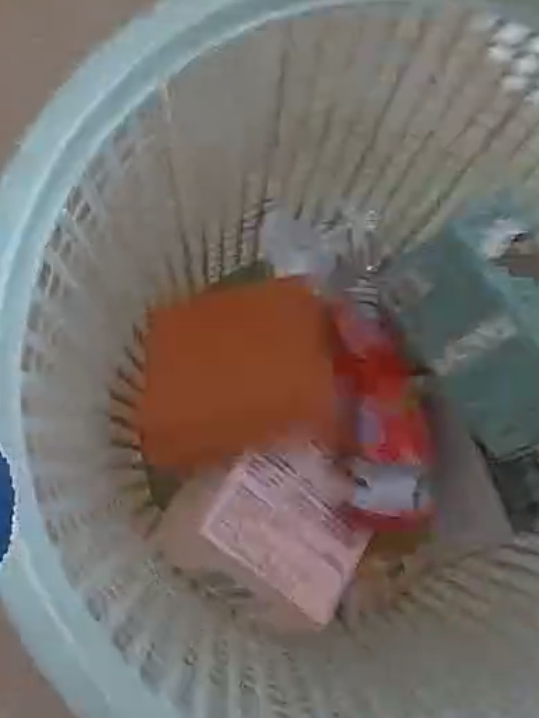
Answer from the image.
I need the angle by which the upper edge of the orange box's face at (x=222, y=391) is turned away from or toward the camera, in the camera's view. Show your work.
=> Normal (right, down, forward): [-0.12, -0.14, -0.98]
Result: 6° away
